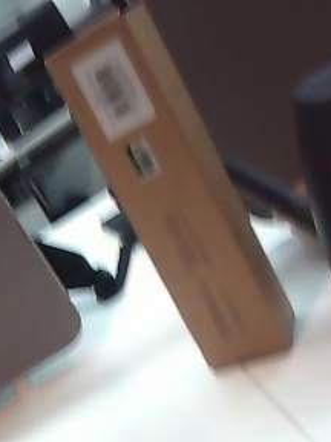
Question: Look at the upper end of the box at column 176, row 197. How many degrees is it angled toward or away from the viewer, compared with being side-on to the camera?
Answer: 17° toward

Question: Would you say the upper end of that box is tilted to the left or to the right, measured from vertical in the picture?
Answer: left

